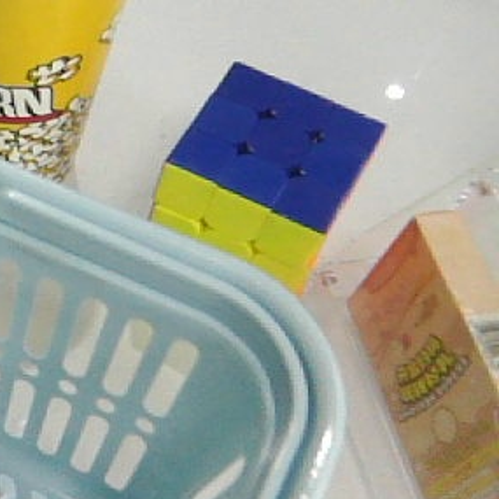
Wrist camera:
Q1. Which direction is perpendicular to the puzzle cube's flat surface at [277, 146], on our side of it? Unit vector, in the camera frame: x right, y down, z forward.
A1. (0.31, -0.57, -0.76)

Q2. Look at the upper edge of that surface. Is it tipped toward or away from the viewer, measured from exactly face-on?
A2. Away

